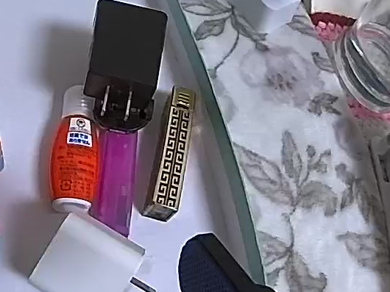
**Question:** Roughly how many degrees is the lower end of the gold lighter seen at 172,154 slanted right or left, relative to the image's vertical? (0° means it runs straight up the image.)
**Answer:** 11° left.

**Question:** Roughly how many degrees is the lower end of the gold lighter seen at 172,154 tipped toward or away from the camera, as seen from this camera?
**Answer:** 31° toward.

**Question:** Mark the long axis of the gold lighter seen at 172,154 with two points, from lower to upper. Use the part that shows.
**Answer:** 158,220 and 183,87

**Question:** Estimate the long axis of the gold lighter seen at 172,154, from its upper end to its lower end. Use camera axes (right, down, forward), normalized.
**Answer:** x=-0.13, y=0.84, z=-0.52

